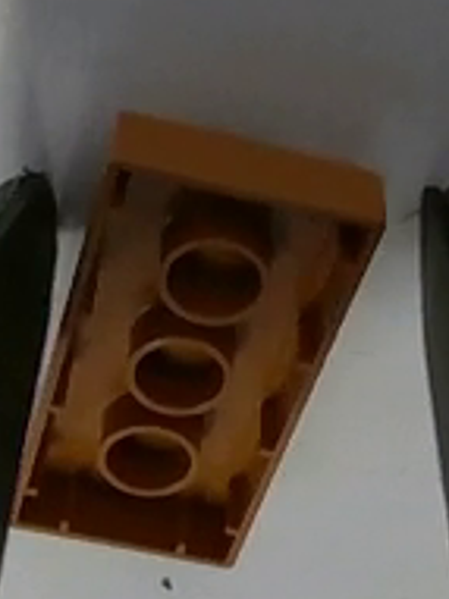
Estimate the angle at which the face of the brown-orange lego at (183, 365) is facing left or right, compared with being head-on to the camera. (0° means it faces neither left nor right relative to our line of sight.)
3 degrees left
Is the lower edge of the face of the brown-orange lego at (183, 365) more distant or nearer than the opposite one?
More distant
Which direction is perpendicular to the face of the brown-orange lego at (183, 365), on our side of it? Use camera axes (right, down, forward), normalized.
(-0.02, 0.65, -0.76)
